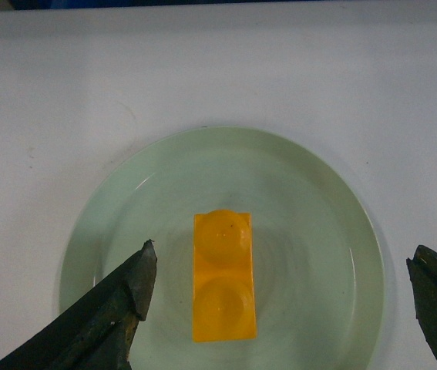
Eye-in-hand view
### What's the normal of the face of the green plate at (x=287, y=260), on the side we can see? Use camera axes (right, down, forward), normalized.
(-0.05, -0.36, -0.93)

